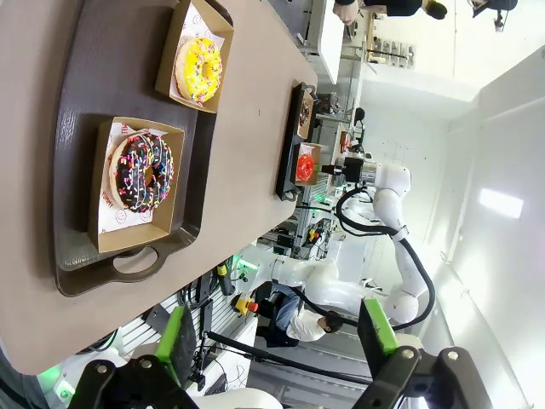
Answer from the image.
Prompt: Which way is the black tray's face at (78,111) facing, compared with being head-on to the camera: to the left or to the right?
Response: to the right

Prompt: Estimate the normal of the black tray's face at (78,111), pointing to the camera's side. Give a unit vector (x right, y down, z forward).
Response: x=0.93, y=0.22, z=-0.30

